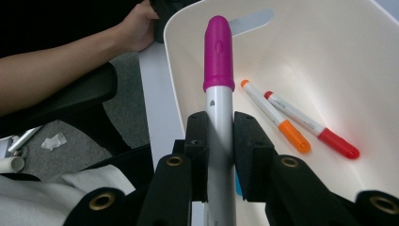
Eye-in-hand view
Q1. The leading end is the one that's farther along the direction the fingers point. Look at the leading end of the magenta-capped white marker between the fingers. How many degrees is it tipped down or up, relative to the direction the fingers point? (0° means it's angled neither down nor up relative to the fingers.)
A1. 55° up

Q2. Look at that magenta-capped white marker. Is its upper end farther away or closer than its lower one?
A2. Farther away

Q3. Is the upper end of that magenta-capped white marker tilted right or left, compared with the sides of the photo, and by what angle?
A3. 1° left

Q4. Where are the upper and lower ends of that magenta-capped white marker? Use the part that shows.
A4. (217, 16) and (221, 225)

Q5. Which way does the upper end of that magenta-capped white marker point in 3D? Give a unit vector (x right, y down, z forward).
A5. (0.01, -0.96, 0.29)

